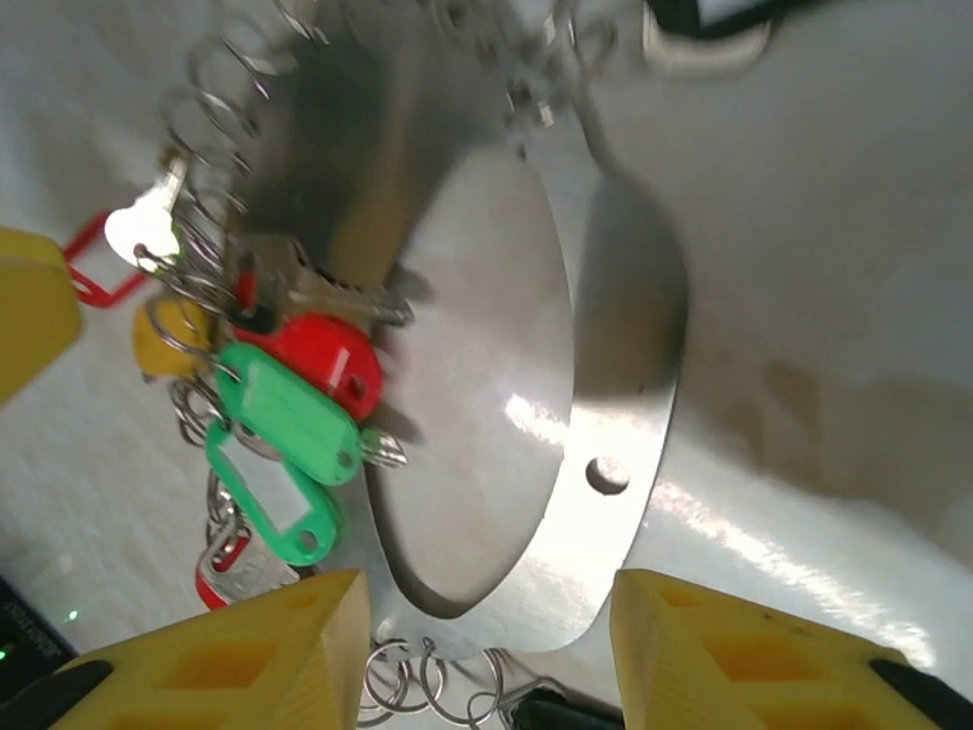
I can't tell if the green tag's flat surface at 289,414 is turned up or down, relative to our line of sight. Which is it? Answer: down
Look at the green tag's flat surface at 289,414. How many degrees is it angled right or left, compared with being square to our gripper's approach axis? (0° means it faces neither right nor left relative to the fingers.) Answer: left by 26°
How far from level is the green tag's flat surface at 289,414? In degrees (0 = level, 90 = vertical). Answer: 5°
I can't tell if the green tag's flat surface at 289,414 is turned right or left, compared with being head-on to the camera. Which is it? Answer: left
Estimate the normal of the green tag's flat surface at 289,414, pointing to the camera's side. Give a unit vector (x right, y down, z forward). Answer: [-0.42, 0.21, -0.88]
